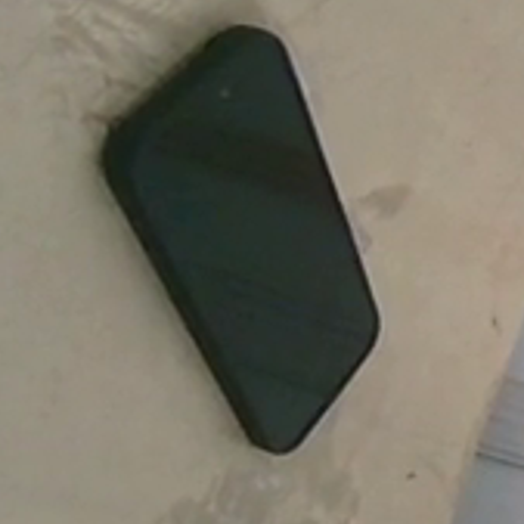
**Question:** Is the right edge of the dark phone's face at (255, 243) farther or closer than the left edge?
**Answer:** farther

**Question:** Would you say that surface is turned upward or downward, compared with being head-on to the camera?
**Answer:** down

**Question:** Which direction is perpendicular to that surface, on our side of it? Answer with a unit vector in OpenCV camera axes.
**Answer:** (0.78, 0.26, -0.57)

